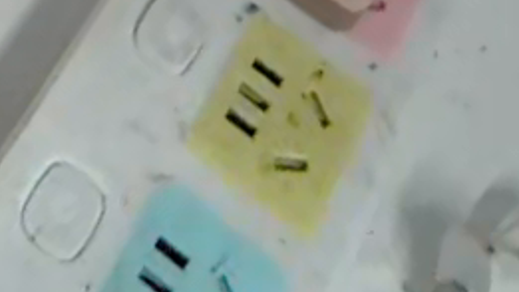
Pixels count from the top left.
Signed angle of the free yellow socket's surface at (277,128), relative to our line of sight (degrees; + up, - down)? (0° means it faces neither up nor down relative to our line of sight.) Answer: 21
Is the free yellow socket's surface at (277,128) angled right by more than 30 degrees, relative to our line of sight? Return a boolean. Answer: False
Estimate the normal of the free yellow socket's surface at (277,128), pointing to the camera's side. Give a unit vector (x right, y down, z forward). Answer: [0.24, -0.34, -0.91]
